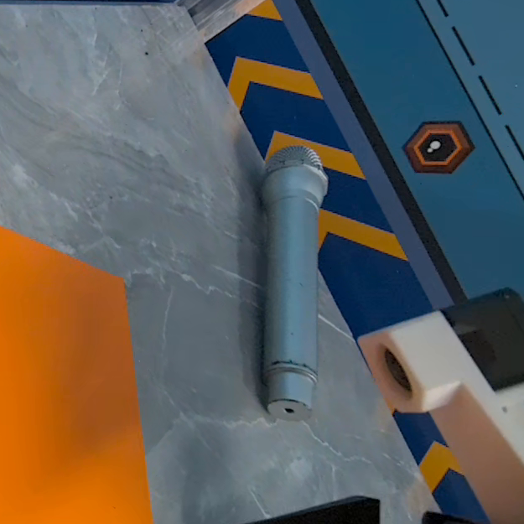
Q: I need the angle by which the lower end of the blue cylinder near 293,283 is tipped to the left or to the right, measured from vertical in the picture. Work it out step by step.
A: Ends: lower 288,420; upper 298,145
Result: 2 deg to the left
